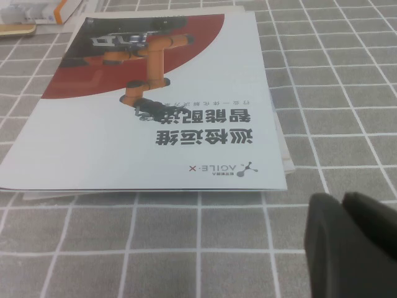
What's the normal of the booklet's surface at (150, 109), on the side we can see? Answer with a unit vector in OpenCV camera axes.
(-0.04, -0.72, -0.69)
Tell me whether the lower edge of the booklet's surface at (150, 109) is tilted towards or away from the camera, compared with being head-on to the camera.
towards
